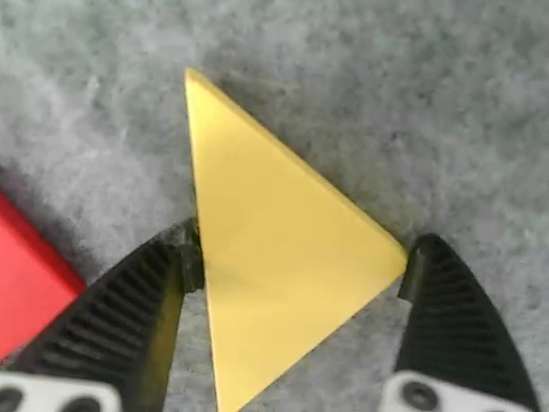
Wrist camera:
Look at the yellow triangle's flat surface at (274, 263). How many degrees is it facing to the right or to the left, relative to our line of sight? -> 3 deg to the right
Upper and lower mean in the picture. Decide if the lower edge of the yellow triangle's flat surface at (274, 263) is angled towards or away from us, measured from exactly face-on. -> Away from us
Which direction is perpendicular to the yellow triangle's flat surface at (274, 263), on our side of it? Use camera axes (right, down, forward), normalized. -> [0.04, 0.50, -0.87]
